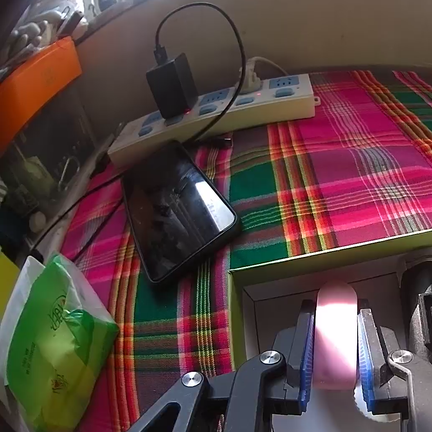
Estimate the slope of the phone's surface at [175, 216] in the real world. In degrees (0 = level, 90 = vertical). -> 1 degree.
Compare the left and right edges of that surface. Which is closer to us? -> Right.
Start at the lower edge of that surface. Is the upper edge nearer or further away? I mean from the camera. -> Further away.
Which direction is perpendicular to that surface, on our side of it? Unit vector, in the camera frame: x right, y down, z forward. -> (-0.37, -0.63, -0.69)
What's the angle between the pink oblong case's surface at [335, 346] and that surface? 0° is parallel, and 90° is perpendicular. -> 12 degrees.
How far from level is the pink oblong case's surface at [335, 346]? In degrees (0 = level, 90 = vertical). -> 12 degrees.
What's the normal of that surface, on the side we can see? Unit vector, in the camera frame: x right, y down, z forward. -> (-0.34, -0.47, -0.82)
